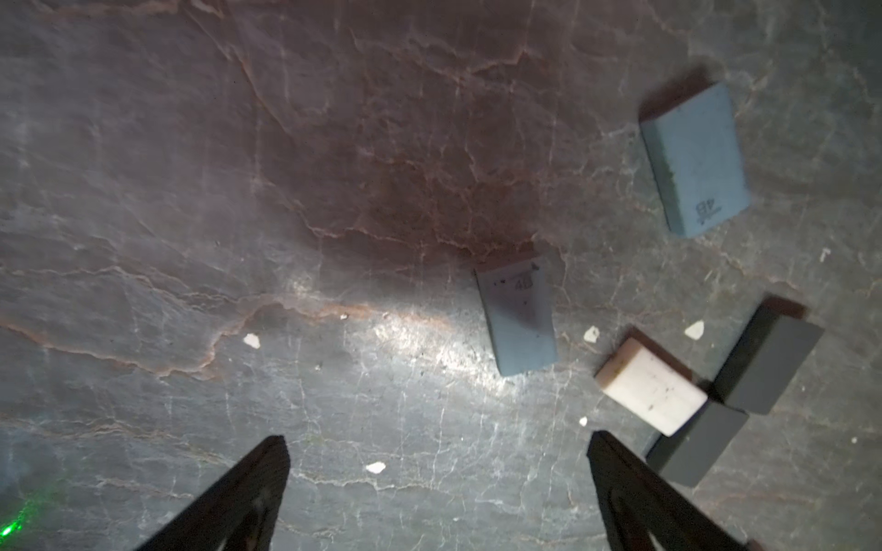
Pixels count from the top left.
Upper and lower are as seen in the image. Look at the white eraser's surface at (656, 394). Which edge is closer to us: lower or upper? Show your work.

Normal (right, down, forward): [0.07, 0.31, -0.95]
Result: the upper edge

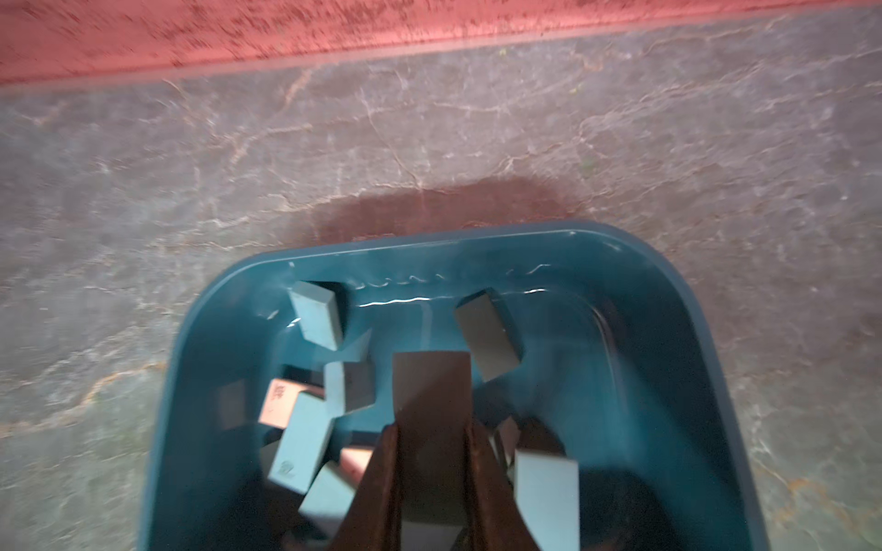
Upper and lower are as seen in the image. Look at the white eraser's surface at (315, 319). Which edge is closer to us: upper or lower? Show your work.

Normal (right, down, forward): [-0.30, 0.61, -0.73]
Result: the upper edge

